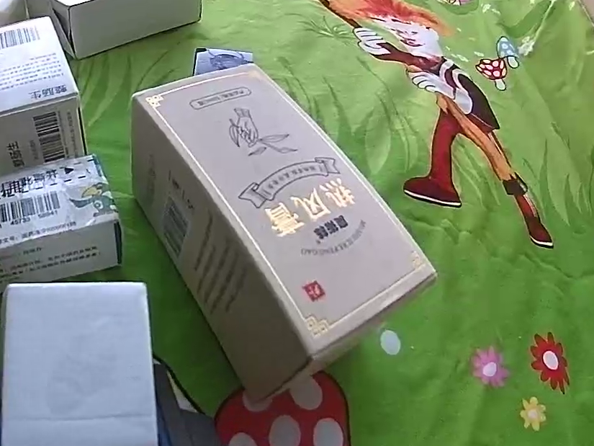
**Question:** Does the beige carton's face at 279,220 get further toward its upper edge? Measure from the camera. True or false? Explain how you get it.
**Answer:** Normal (right, down, forward): x=0.29, y=-0.56, z=-0.77
Result: True

